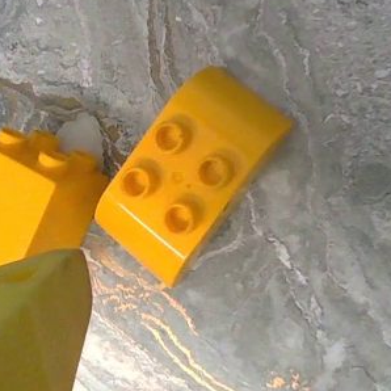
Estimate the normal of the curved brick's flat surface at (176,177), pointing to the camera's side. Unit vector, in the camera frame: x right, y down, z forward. [-0.27, 0.01, -0.96]
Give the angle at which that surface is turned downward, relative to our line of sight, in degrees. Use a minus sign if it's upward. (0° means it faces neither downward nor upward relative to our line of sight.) -2
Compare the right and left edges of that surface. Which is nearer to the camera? Right
